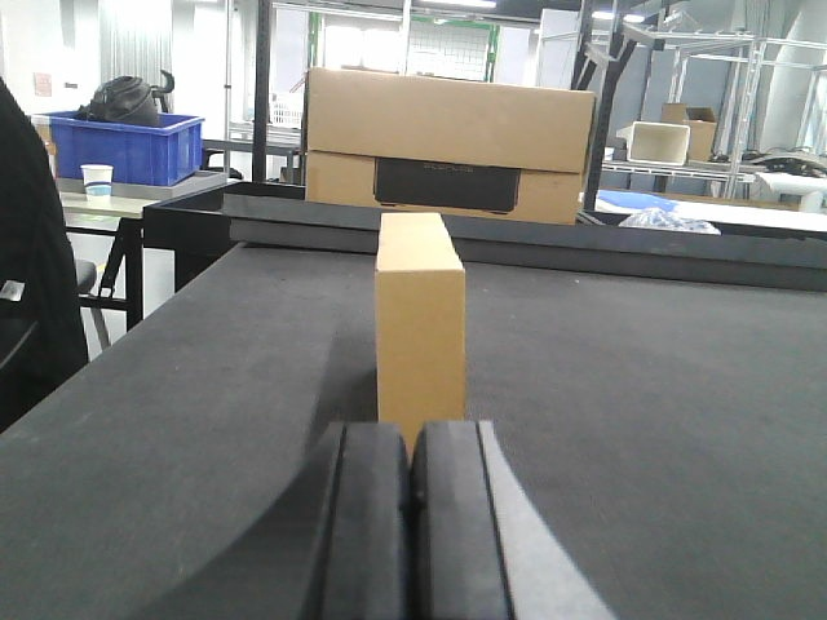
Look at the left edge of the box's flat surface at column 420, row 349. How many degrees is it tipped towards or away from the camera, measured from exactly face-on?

6 degrees towards.

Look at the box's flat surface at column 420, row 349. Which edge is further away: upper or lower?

Lower.

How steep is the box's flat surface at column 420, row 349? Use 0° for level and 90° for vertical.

89 degrees.

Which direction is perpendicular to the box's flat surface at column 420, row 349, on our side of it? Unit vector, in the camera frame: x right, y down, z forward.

(0.09, 0.33, -0.94)

